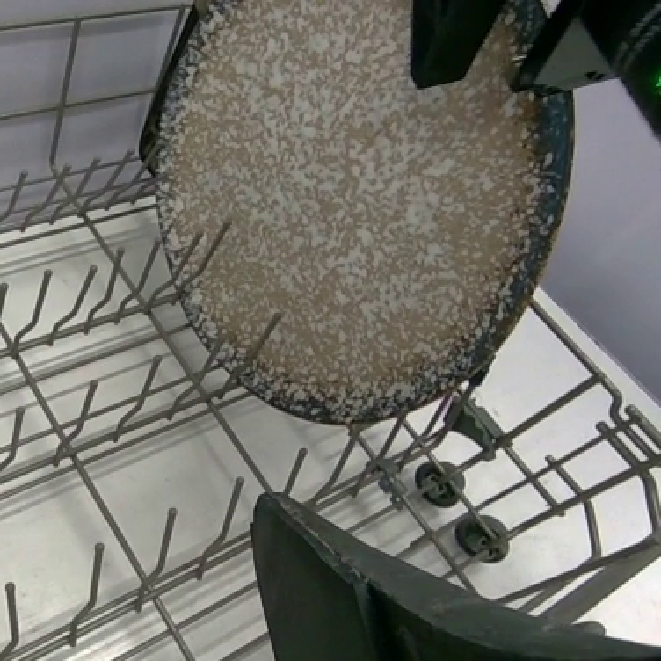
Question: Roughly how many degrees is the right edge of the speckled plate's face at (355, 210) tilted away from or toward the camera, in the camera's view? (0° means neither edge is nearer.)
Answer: 34° toward.

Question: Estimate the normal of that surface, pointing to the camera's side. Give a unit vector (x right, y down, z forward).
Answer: [-0.58, 0.16, -0.80]

